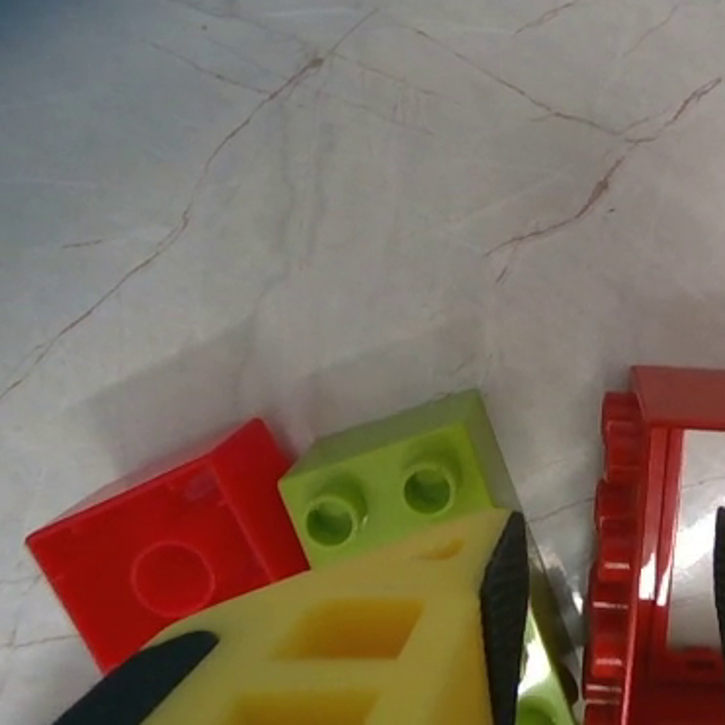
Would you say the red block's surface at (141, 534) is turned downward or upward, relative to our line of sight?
Down.
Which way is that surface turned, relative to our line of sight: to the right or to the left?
Left.
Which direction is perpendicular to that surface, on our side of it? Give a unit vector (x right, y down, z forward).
[-0.21, 0.33, -0.92]
